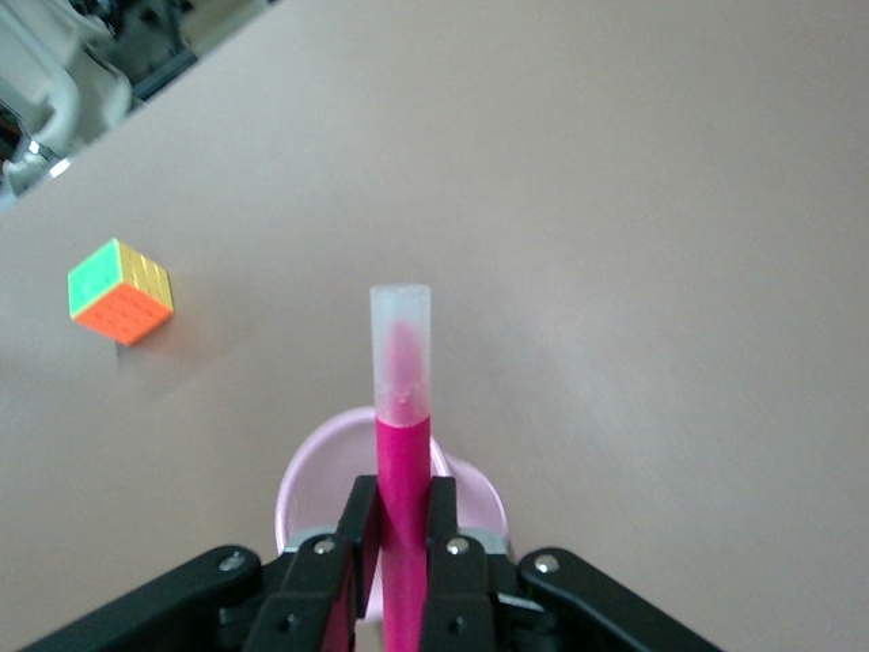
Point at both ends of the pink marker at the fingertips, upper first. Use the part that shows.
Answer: x=401, y=284 and x=406, y=651
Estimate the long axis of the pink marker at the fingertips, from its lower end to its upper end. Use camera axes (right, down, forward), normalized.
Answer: [0.00, -0.97, -0.24]
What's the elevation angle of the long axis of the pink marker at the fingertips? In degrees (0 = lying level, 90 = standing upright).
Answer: 37 degrees
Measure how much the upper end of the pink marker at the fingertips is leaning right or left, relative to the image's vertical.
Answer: 1 degree left
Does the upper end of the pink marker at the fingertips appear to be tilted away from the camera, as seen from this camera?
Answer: No
